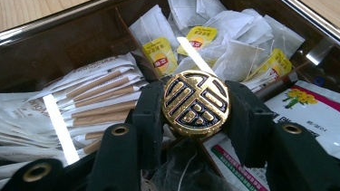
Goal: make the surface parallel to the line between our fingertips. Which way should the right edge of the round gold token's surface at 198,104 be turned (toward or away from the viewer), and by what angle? turn it away from the viewer by 3°
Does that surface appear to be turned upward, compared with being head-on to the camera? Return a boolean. true
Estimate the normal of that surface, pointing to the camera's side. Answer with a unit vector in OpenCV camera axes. x=-0.08, y=-0.44, z=-0.90
